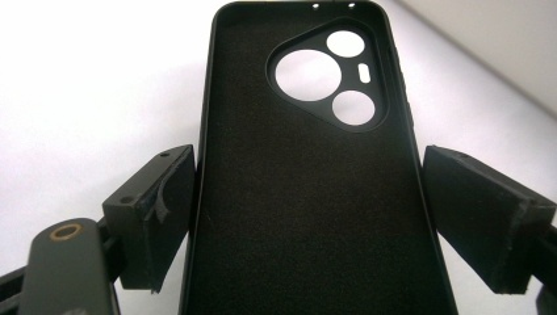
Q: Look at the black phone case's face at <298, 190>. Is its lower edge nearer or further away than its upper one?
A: nearer
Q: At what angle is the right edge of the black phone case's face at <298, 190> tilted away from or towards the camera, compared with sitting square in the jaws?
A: 2 deg towards
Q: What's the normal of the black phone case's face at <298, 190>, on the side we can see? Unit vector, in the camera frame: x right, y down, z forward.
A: x=-0.04, y=-0.36, z=-0.93
